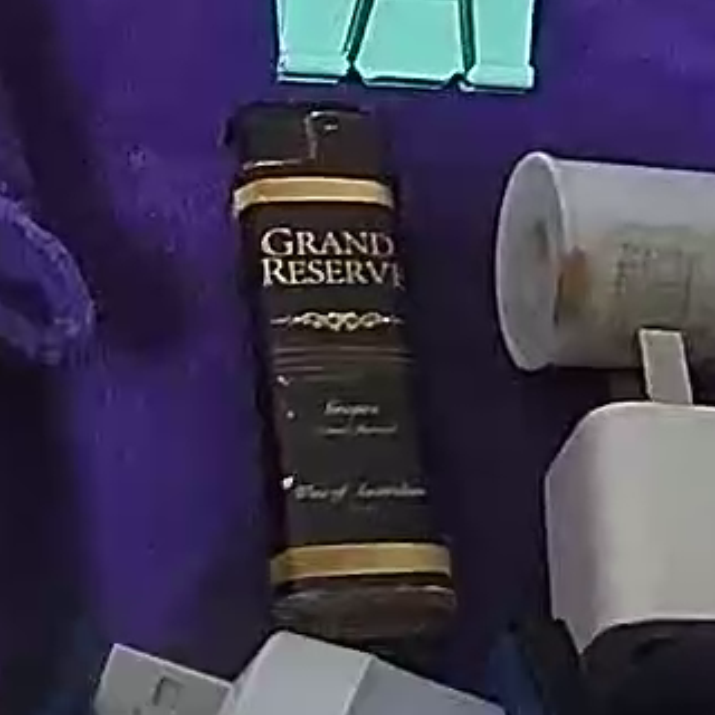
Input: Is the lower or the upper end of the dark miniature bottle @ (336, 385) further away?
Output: The upper end
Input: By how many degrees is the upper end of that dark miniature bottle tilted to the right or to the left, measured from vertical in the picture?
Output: 7 degrees to the left
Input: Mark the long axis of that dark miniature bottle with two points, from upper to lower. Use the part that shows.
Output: (301, 99) and (370, 670)
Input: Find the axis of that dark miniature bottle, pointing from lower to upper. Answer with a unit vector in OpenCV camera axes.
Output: [-0.11, -0.87, 0.48]
